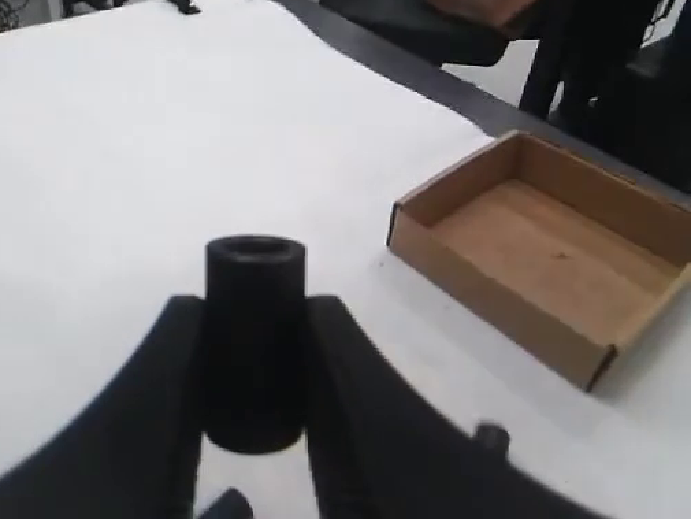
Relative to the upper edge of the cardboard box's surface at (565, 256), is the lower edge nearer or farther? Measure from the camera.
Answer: Nearer
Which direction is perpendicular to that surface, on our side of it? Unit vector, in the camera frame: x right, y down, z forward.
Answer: [0.14, -0.72, -0.68]
